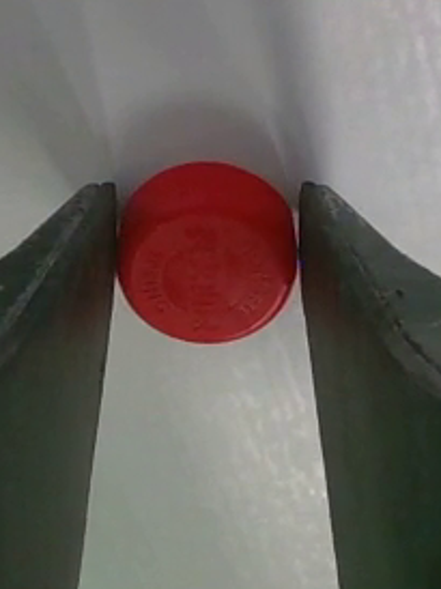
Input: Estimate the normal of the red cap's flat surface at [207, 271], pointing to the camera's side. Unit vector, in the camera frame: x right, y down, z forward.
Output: (0.00, 0.57, -0.82)
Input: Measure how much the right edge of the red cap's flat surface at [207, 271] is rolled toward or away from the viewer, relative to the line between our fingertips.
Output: 0 degrees
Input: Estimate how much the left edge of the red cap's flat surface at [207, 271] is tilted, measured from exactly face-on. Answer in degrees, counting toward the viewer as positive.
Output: -1
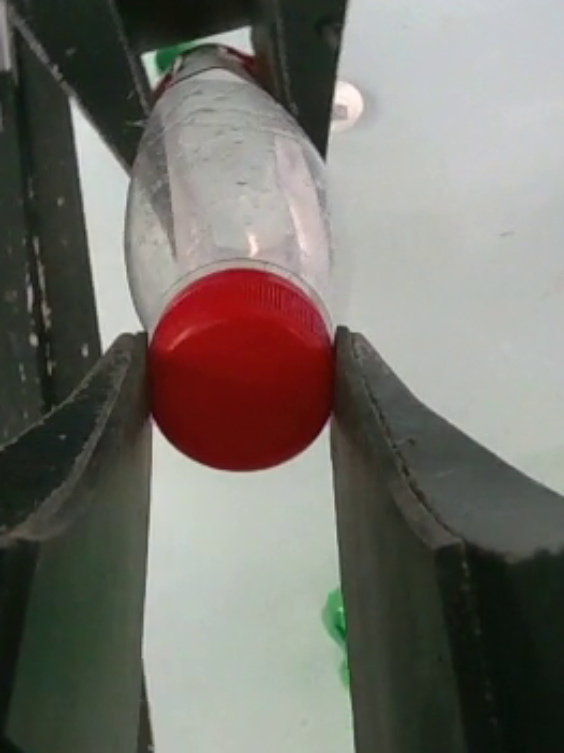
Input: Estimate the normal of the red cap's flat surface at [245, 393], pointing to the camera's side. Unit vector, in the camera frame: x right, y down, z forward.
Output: (0.08, 0.41, -0.91)
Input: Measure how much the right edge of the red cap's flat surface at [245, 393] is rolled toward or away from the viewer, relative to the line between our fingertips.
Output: 3 degrees away
